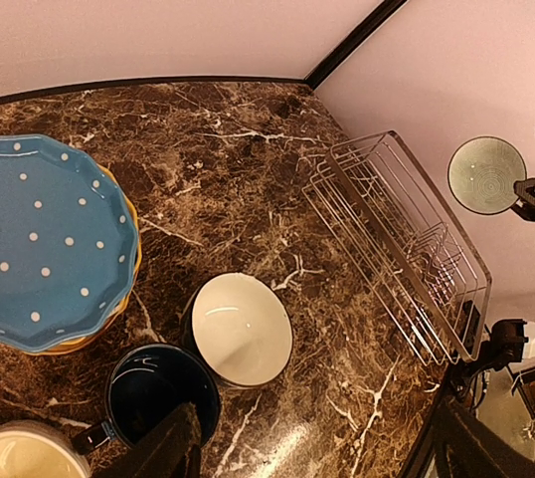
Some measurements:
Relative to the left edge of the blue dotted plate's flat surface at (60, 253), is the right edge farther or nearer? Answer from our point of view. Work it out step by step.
Normal (right, down, forward): [0.63, -0.48, -0.61]
Result: farther
